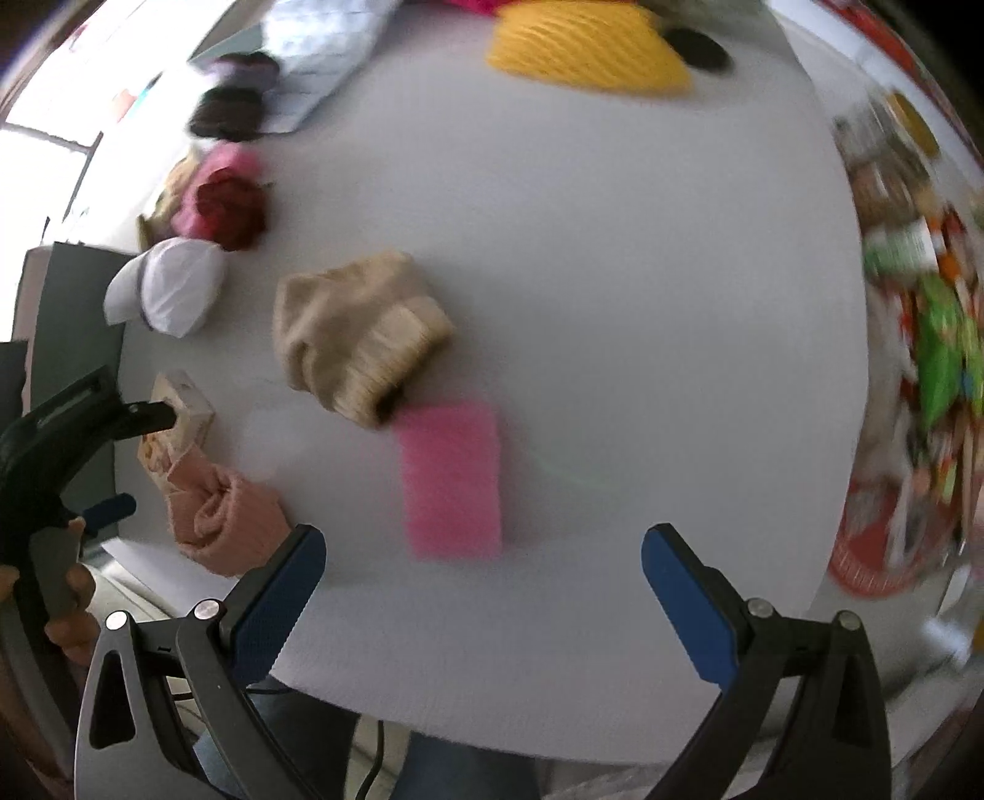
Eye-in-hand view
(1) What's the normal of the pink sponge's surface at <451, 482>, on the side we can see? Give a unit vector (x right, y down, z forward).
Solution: x=-0.01, y=-0.03, z=-1.00
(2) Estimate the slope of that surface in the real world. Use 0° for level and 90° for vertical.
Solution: 7 degrees.
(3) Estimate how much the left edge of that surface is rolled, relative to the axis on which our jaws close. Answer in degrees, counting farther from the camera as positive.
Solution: 2
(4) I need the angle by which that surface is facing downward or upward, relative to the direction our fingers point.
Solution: Upward by 14 degrees.
